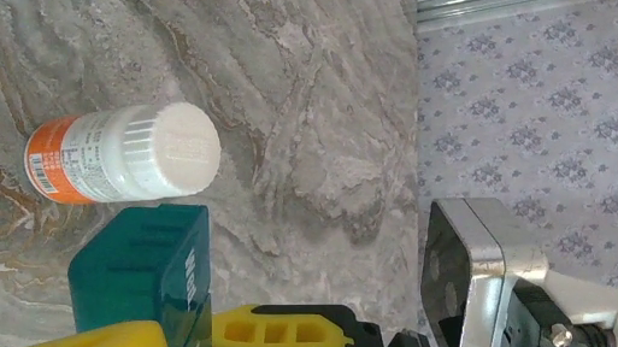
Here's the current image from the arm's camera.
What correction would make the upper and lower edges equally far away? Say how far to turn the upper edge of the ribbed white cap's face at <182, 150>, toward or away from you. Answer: turn it toward me by 7 degrees
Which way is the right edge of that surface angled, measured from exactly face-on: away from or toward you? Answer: away
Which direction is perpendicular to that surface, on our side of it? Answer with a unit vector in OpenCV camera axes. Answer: x=0.84, y=-0.07, z=-0.53
